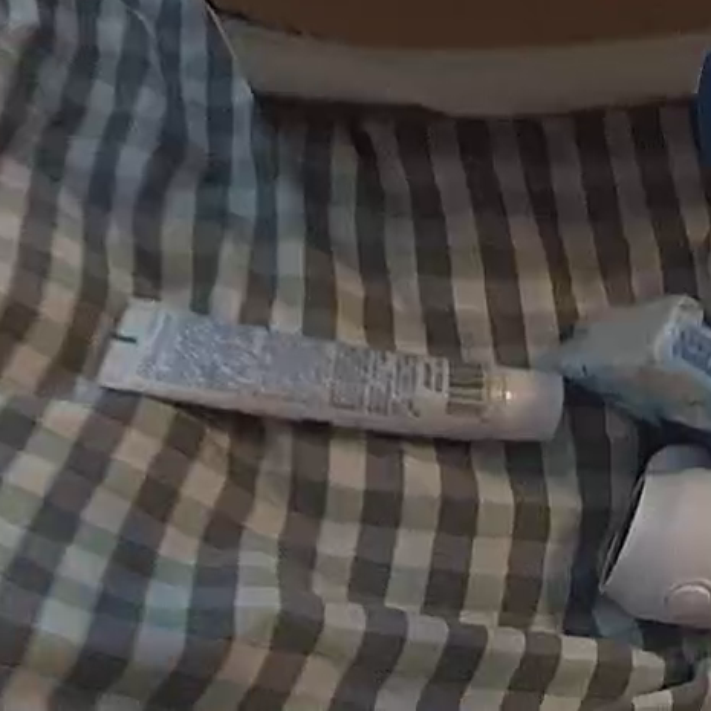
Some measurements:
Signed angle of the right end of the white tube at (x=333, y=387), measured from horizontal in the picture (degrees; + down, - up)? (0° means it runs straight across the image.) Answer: 9
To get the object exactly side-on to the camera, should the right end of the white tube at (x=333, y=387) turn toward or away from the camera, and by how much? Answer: 0 degrees
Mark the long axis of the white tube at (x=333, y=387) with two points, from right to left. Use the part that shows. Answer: (x=563, y=412) and (x=107, y=337)
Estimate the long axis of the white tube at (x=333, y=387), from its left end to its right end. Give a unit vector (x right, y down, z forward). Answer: [0.98, 0.17, 0.01]
